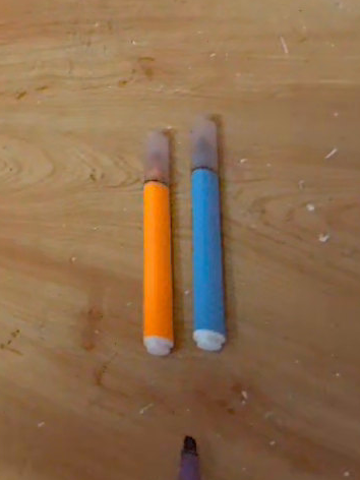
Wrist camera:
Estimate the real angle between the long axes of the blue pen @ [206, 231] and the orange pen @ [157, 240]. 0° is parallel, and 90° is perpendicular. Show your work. Ends: upper [203, 117]; lower [210, 350]
Axis, lower to upper (right, down, forward): (0.02, -0.88, 0.47)
Other ends: upper [156, 131]; lower [158, 355]
Other axis, lower to upper: (0.00, -0.87, 0.49)
Result: 2 degrees
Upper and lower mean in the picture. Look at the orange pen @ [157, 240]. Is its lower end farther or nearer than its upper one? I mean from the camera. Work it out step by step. Ends: lower [158, 355]; upper [156, 131]
Axis, upper to lower (right, down, forward): (0.00, 0.87, -0.49)
Result: nearer
